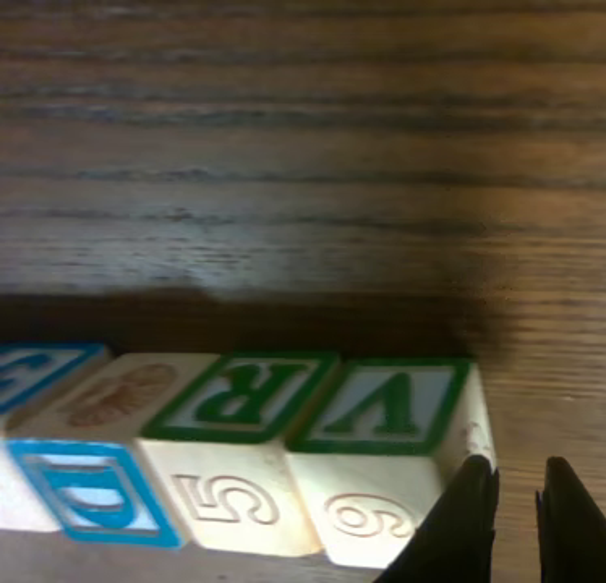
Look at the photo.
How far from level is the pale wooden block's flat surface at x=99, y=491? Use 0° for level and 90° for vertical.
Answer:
1°
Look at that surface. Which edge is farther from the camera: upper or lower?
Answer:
The lower edge
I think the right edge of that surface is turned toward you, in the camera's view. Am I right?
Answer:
Yep
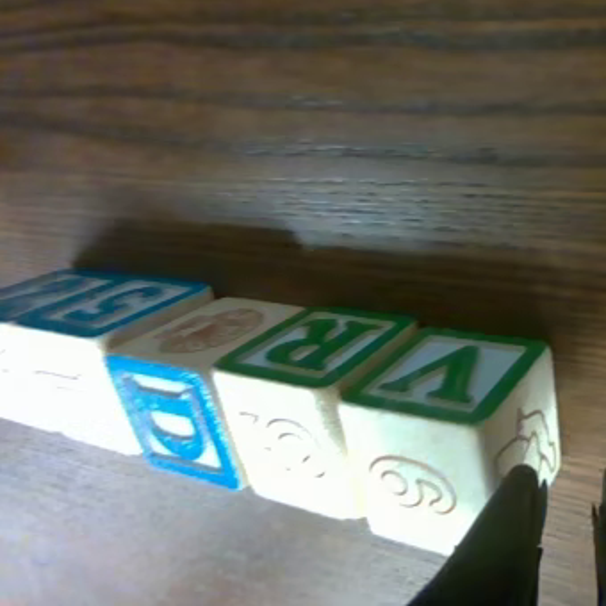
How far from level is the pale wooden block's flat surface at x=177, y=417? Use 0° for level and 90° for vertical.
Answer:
0°
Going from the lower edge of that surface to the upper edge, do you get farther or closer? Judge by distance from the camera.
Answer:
Closer
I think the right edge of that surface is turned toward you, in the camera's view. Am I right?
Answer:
Yep
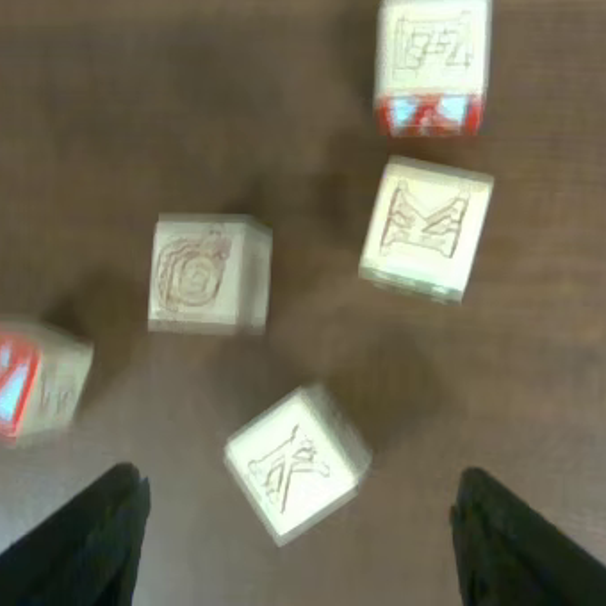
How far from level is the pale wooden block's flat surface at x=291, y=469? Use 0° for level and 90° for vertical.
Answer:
1°
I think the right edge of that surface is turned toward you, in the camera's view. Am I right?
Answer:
Yep
